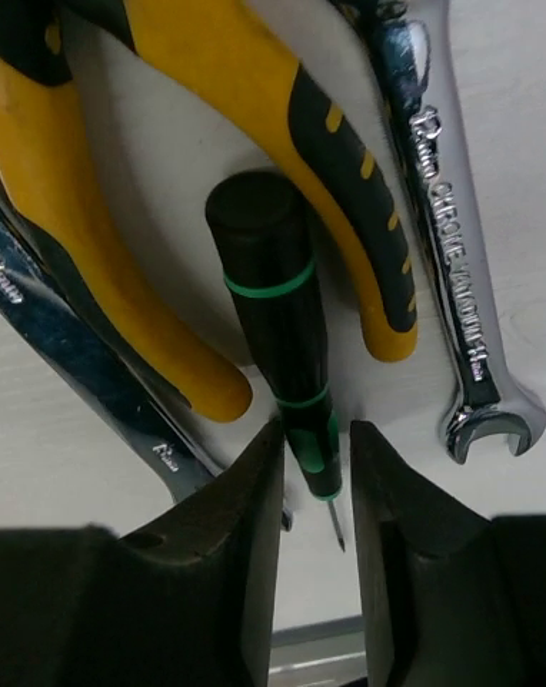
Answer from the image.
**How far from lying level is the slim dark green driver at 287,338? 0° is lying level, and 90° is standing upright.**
3 deg.

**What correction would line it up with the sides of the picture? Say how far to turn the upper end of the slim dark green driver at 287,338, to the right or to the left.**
Turn it right by 14 deg.

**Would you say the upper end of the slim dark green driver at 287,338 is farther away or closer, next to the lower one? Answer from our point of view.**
Closer.

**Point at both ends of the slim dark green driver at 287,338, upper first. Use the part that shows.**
246,171 and 328,503

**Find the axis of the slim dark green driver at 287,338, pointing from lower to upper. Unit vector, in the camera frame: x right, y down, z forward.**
[-0.18, -0.66, -0.73]

